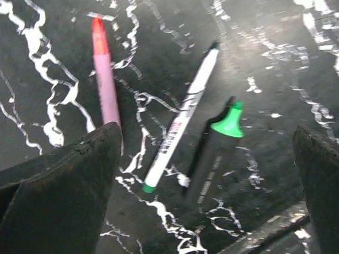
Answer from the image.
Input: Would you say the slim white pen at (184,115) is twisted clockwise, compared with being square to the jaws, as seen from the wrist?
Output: Yes
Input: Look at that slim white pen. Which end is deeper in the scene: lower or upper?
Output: Lower
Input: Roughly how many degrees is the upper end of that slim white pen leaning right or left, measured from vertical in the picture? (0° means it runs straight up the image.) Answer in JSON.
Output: {"direction": "right", "degrees": 26}
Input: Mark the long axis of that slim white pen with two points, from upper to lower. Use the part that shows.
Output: (219,42) and (146,192)
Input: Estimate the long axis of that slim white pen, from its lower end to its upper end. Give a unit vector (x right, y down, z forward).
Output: (0.41, -0.87, -0.28)
